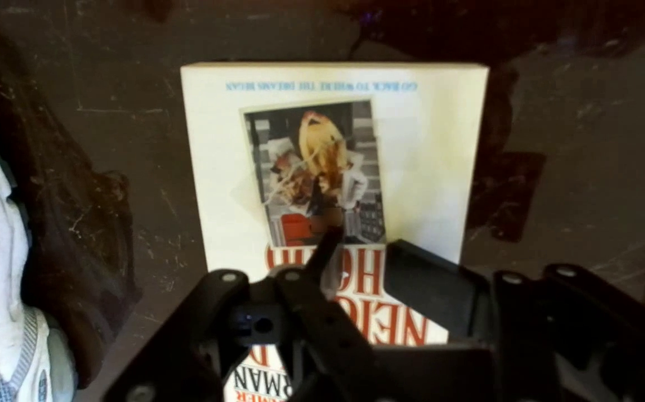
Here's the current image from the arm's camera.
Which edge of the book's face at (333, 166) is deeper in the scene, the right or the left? left
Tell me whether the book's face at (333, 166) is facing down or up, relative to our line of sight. down
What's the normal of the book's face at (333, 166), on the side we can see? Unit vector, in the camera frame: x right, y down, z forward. [-0.18, 0.38, -0.91]
